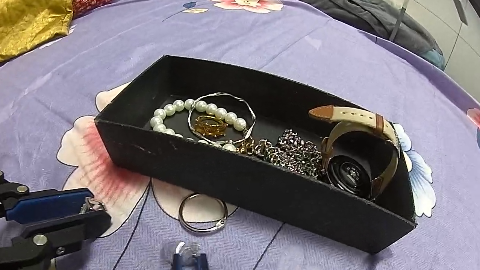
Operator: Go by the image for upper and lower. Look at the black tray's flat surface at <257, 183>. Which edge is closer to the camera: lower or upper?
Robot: Upper
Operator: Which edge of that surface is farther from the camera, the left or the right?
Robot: Left
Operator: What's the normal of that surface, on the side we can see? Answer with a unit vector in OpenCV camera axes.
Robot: [-0.26, 0.62, -0.74]
